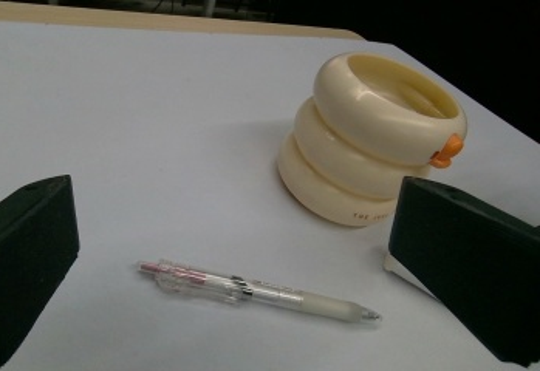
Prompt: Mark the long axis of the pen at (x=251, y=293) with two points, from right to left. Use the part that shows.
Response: (x=381, y=316) and (x=135, y=271)

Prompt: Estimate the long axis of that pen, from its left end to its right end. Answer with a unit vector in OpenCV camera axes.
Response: (0.93, 0.22, 0.29)

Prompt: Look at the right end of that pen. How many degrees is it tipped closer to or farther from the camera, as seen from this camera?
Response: farther by 19°

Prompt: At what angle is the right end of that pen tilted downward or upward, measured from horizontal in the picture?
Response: down by 10°

